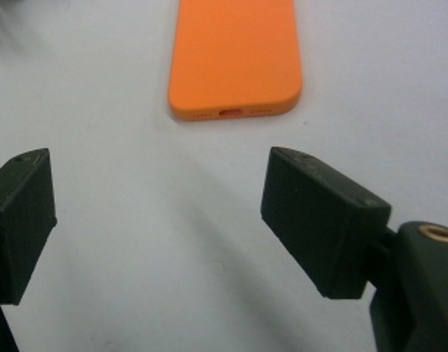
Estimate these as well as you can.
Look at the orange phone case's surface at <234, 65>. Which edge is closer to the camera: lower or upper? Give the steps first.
Normal (right, down, forward): [-0.08, -0.46, -0.88]
Result: lower

